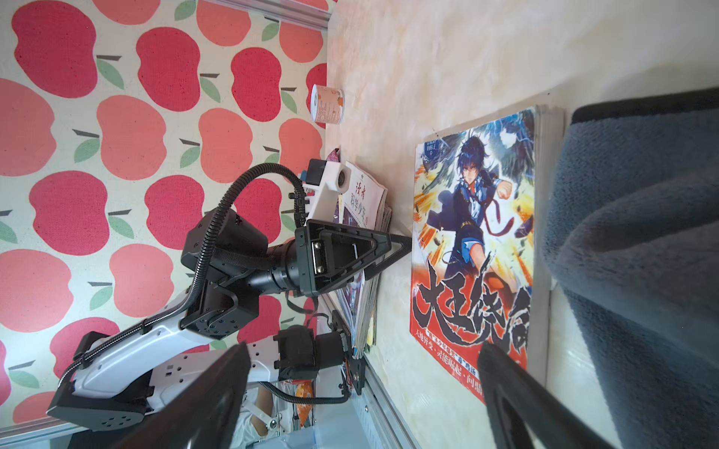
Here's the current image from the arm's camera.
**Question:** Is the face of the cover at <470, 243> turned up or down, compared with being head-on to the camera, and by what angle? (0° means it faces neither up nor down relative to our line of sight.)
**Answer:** 3 degrees down

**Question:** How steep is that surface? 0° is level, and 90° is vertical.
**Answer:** 3 degrees

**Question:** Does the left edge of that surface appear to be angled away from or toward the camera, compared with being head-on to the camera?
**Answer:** away

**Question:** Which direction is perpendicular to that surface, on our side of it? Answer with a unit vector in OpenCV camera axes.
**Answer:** (-0.95, 0.00, -0.33)

